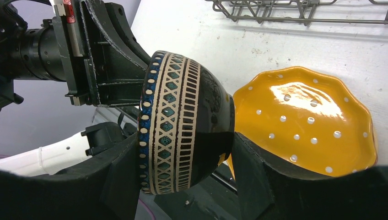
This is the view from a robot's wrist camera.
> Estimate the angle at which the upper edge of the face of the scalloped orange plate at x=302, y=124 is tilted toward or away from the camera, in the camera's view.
Away by 5 degrees
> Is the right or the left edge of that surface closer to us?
Right
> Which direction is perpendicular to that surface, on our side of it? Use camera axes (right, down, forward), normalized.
x=-0.60, y=-0.14, z=-0.78
